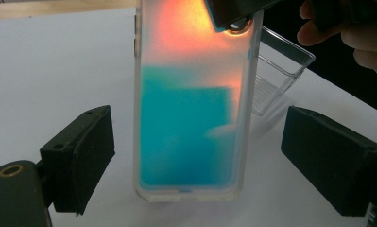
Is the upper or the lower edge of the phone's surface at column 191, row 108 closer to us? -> upper
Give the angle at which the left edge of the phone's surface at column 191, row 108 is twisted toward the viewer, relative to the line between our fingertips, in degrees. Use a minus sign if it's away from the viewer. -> 2
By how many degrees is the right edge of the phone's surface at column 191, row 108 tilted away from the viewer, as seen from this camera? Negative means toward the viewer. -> 6
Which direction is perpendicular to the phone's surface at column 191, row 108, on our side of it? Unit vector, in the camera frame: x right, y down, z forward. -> [0.09, 0.17, -0.98]
